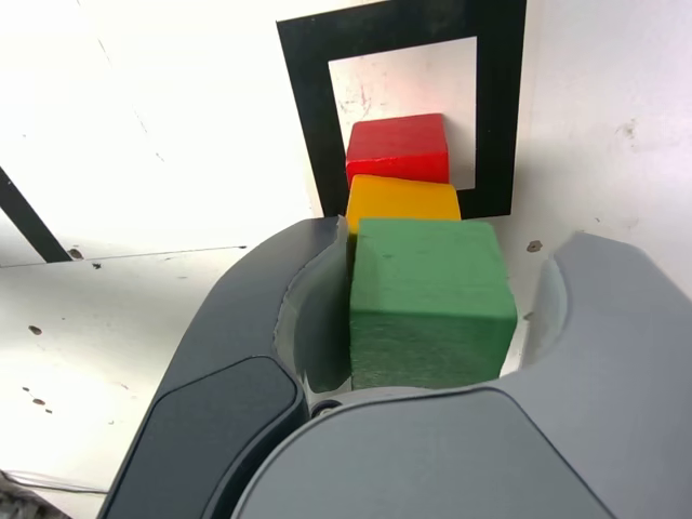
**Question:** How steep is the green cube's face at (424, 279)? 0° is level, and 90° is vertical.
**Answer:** 84°

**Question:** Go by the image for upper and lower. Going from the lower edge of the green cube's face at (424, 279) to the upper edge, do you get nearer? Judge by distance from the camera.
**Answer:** no

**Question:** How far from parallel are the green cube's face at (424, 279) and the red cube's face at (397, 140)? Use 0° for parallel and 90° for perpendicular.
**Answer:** 9°

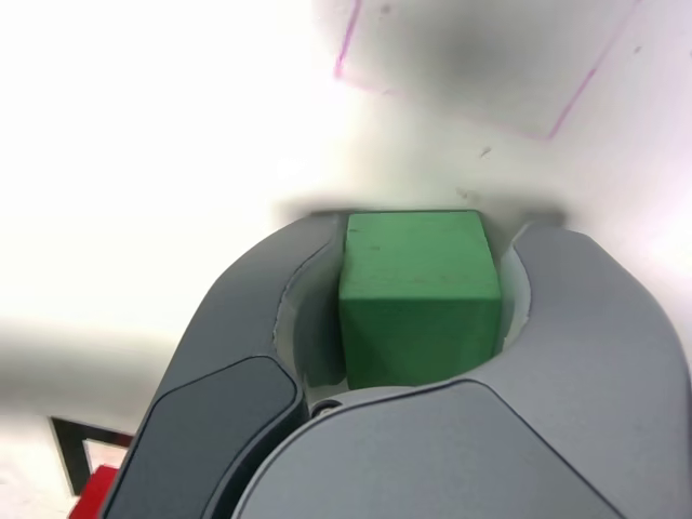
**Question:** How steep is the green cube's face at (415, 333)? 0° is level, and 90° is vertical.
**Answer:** 5°

